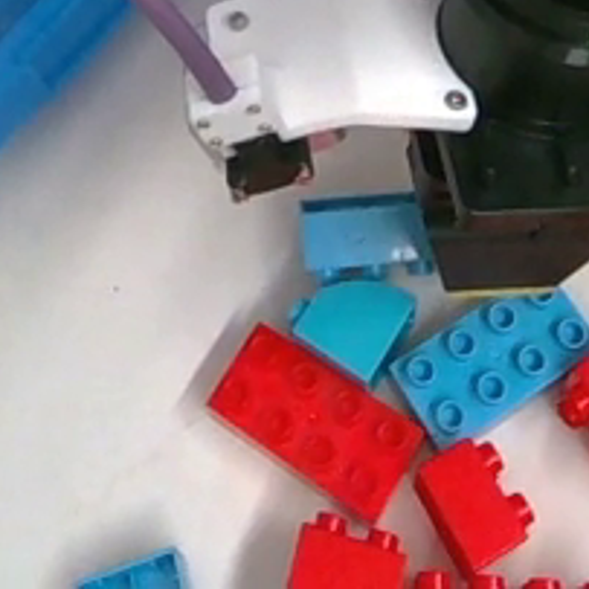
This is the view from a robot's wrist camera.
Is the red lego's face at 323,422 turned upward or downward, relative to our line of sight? Up
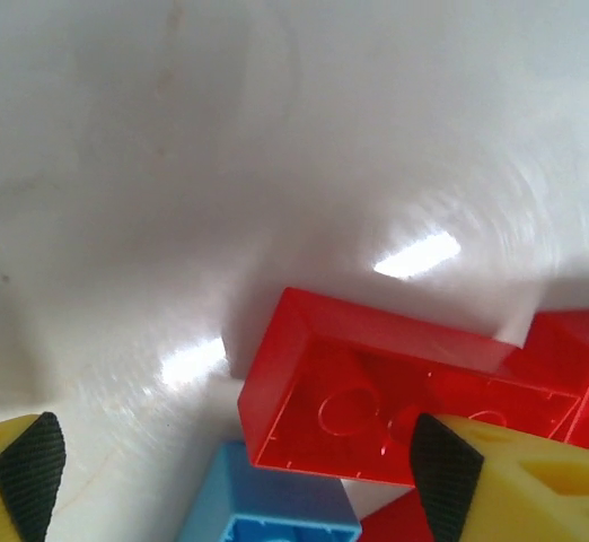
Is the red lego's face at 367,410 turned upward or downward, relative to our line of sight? Down
